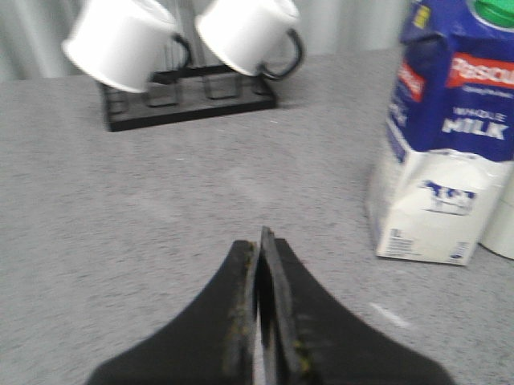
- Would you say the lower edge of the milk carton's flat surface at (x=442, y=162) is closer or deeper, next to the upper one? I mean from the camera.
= deeper
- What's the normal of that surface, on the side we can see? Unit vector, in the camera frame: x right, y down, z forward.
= x=-0.16, y=0.63, z=-0.76
